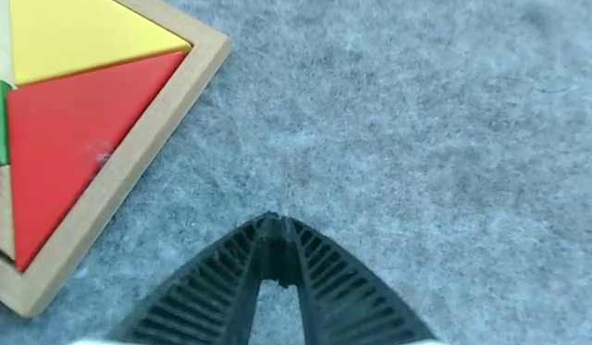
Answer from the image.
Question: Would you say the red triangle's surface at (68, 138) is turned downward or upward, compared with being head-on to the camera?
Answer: up

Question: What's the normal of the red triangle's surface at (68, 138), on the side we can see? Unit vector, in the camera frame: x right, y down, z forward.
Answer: x=-0.03, y=-0.23, z=-0.97

